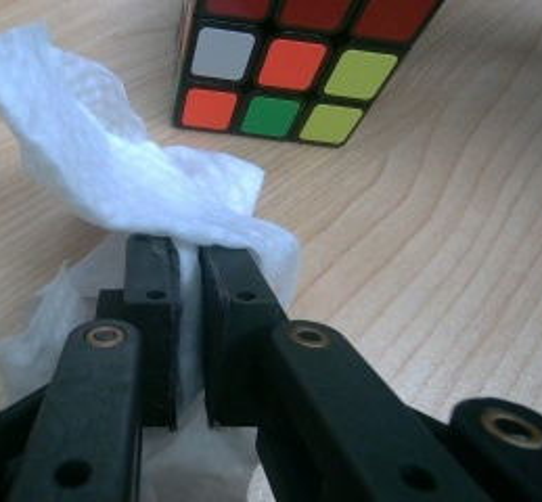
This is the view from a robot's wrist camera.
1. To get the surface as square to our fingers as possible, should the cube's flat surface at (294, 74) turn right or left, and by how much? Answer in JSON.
{"turn": "right", "degrees": 7}
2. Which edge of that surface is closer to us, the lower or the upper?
Upper
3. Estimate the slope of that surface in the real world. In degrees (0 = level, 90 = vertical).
87°
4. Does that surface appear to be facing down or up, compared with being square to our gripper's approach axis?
Down
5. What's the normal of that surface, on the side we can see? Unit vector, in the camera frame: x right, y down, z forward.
x=0.06, y=0.85, z=-0.53
